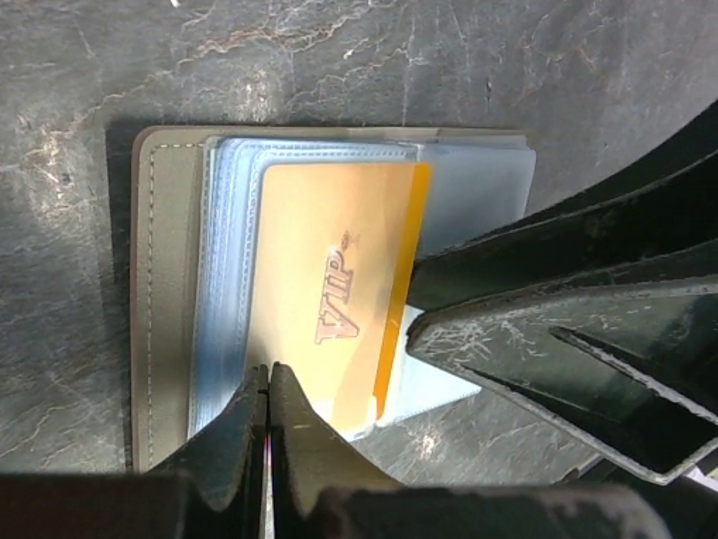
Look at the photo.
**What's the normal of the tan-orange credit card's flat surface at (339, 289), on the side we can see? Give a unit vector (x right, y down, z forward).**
(0.65, 0.32, -0.69)

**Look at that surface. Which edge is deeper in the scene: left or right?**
The right edge

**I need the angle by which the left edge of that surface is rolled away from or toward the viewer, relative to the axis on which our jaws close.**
32 degrees toward the viewer

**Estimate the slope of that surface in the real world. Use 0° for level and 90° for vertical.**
5 degrees

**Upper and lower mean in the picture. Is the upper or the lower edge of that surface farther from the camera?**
The lower edge

